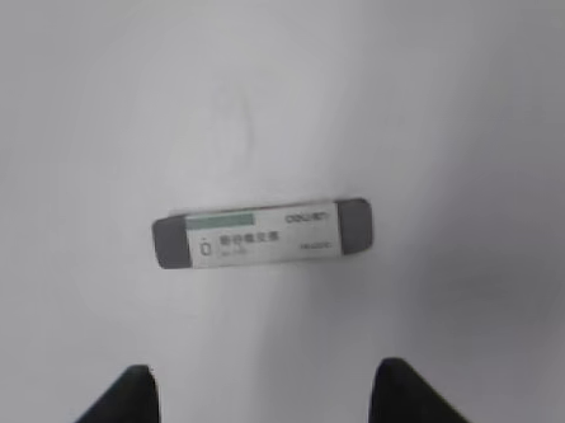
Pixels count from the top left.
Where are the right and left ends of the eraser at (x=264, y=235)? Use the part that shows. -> (x=372, y=225) and (x=155, y=245)
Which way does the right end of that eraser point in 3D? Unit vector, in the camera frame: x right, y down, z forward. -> x=0.99, y=-0.09, z=-0.10
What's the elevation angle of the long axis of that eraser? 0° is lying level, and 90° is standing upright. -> 0°
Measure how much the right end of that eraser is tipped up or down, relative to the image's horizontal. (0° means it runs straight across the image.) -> up by 5°
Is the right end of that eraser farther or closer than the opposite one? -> closer
